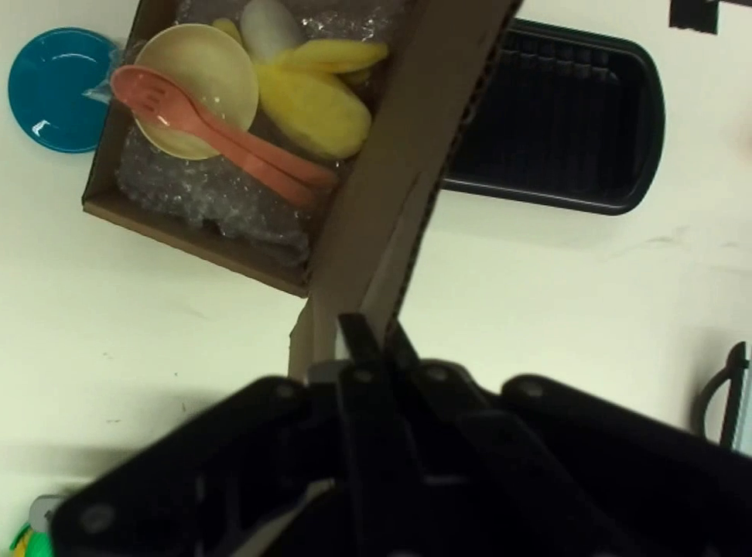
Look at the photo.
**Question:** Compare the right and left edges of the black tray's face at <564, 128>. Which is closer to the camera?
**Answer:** the left edge

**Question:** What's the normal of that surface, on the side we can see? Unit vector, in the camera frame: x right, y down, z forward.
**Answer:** x=0.30, y=-0.04, z=-0.95

